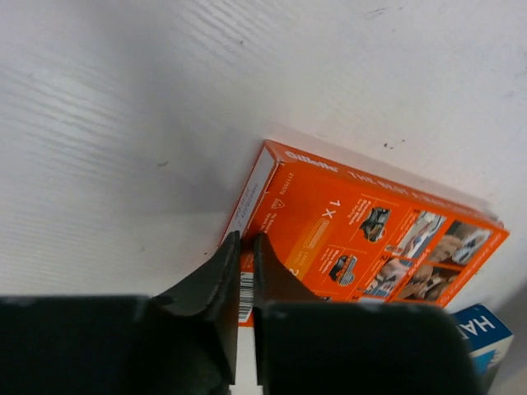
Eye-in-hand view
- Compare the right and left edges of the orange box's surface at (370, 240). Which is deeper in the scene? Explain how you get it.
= Normal (right, down, forward): x=0.29, y=0.47, z=-0.83
Result: the right edge
